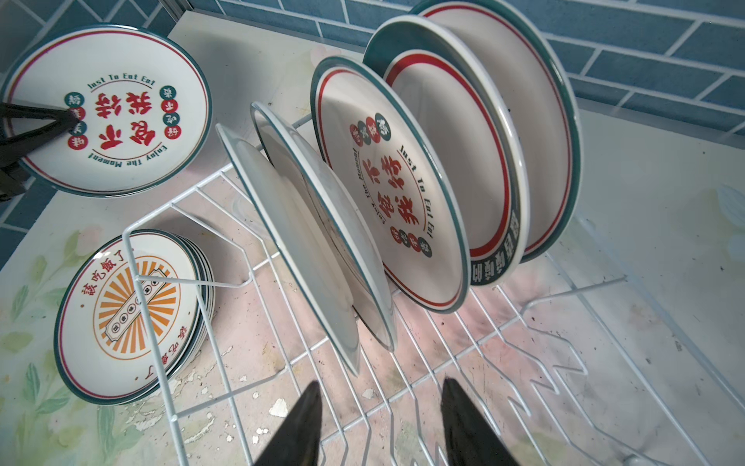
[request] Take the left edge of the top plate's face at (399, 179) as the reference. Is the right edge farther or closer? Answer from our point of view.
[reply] closer
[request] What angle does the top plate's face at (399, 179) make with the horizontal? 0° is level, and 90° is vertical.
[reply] 74°
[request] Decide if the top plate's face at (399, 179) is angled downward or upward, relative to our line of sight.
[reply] down
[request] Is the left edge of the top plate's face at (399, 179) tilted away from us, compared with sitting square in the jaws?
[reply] yes
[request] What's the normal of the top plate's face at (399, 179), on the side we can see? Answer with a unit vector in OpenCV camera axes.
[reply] (-0.82, 0.47, -0.32)
